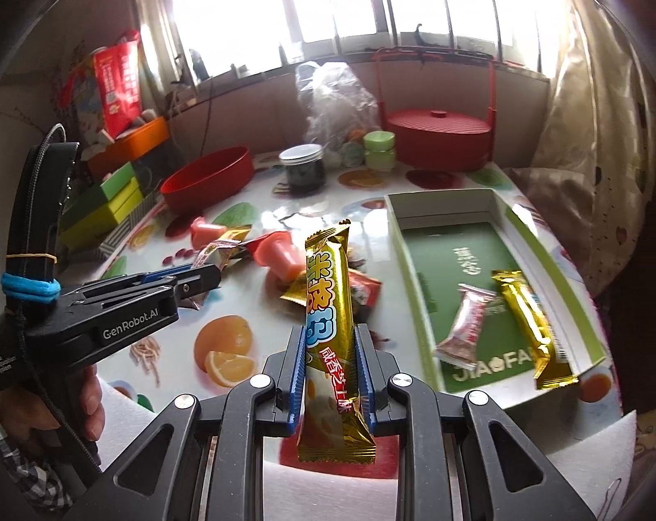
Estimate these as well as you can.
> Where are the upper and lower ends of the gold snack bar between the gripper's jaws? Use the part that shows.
326,221 and 333,465
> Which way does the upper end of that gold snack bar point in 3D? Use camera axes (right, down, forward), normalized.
(-0.02, -0.79, 0.61)
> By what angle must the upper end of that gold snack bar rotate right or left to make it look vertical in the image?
Turn it right by 2 degrees
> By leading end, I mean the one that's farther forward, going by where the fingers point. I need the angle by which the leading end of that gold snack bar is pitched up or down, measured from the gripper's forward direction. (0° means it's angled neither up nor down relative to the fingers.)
Up by 39 degrees
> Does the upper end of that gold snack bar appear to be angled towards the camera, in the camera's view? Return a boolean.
False
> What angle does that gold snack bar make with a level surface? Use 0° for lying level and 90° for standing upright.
9 degrees
